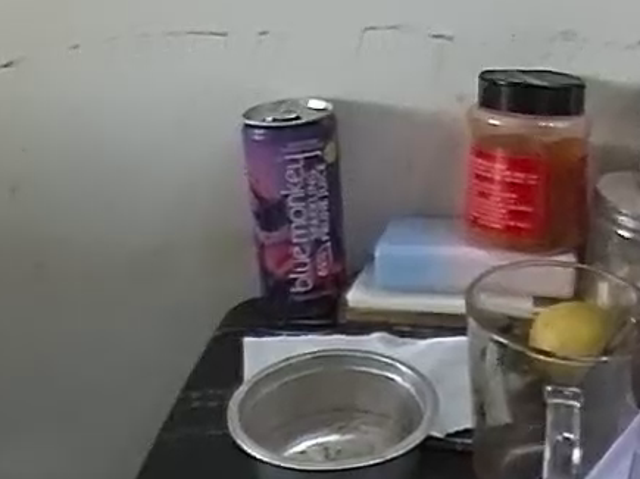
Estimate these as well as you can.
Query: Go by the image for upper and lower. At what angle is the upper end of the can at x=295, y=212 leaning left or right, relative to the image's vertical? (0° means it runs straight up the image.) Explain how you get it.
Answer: Ends: upper x=283, y=99; lower x=308, y=327
Result: 6° left
